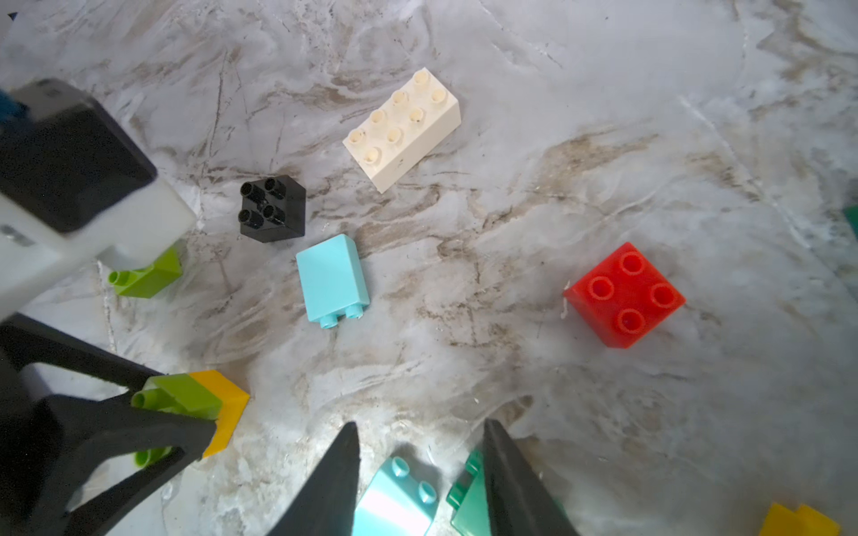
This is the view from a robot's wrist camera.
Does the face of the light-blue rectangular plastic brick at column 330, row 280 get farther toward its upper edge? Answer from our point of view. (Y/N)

Y

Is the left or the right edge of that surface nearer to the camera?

right

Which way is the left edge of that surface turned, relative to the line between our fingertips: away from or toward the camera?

away

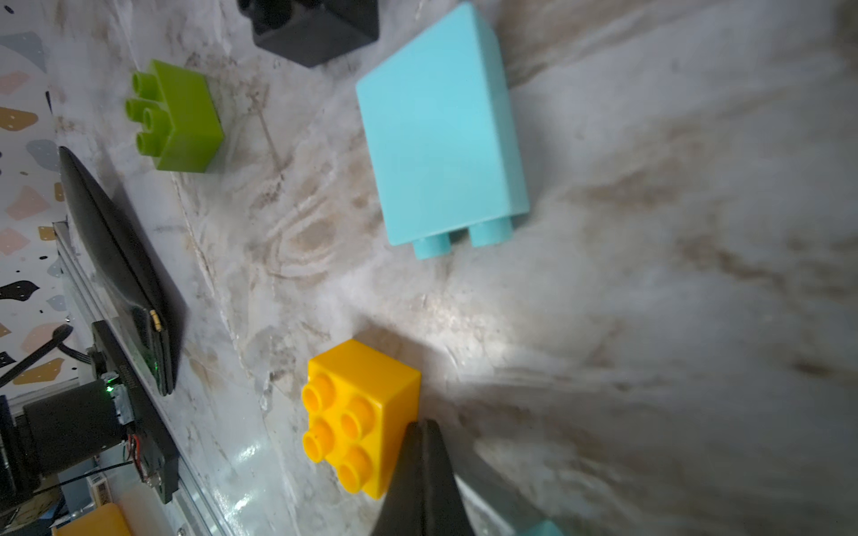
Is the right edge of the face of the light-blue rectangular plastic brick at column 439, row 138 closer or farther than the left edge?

closer

